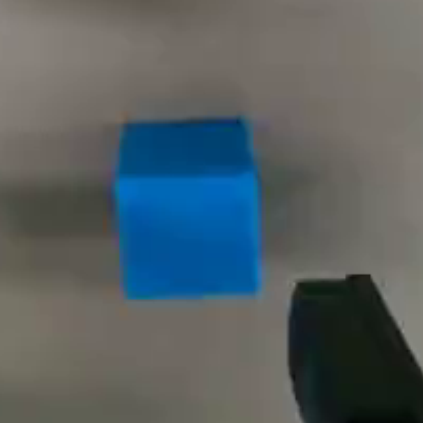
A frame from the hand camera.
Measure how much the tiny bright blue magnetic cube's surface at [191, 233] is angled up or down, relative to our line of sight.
Down by 29°
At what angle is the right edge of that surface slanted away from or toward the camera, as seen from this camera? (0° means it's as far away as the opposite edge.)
Away from the camera by 1°
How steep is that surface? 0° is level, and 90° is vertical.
2°
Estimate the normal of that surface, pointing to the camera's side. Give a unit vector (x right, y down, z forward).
(0.04, 0.46, -0.89)
